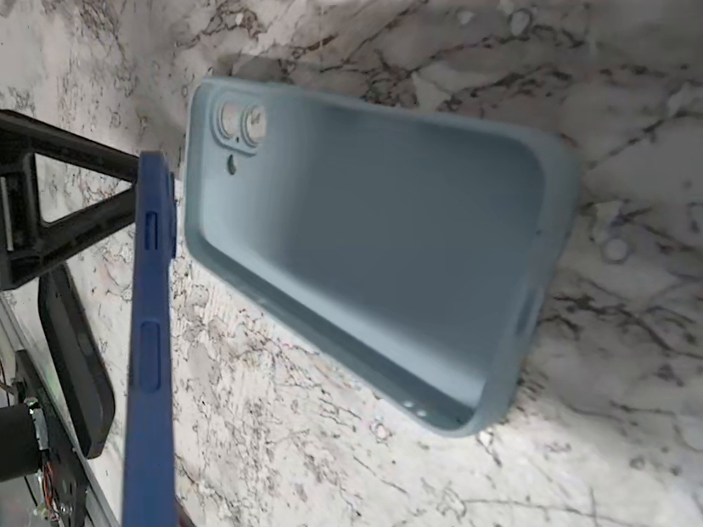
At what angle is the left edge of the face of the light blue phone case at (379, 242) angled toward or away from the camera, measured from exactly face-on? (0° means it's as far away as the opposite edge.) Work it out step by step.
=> Normal (right, down, forward): x=-0.70, y=0.09, z=-0.71
Result: 42 deg away
